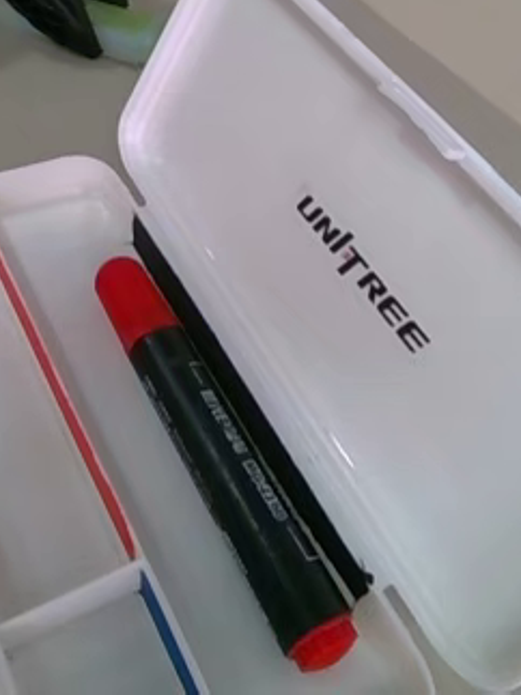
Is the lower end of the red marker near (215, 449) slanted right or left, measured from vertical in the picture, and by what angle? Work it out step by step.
Ends: lower (338, 660); upper (108, 262)
Result: Right by 30°.
